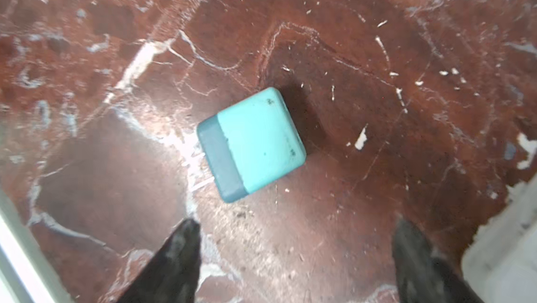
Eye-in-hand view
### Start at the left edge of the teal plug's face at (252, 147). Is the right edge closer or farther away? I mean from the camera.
Closer.

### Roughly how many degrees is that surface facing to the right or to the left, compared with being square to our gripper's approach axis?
7 deg left.

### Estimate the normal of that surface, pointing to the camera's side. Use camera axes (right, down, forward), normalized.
x=-0.16, y=0.11, z=-0.98

